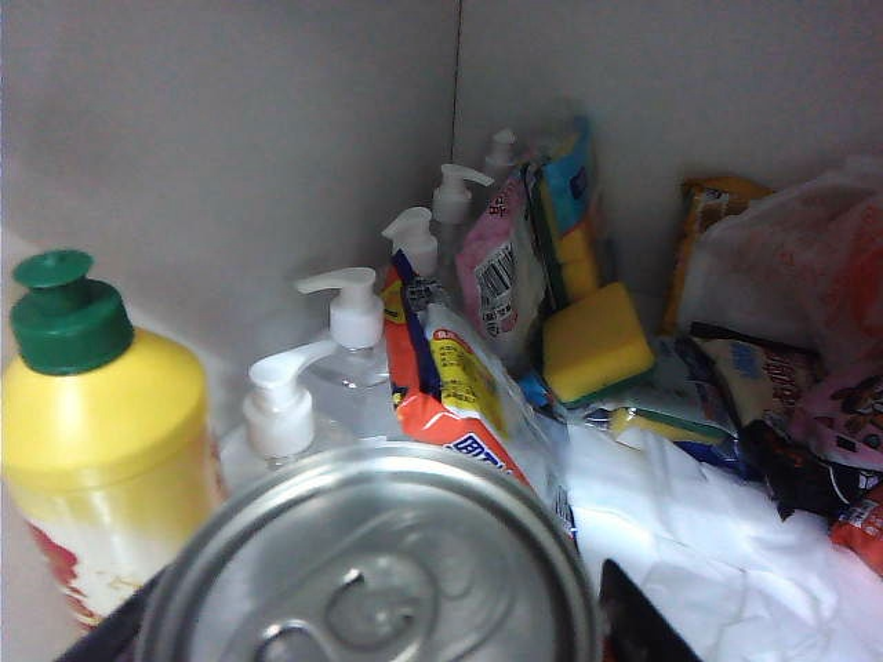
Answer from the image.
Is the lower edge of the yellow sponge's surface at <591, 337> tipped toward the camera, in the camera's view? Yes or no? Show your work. Normal (right, down, forward): [-0.50, -0.77, -0.39]
Result: yes
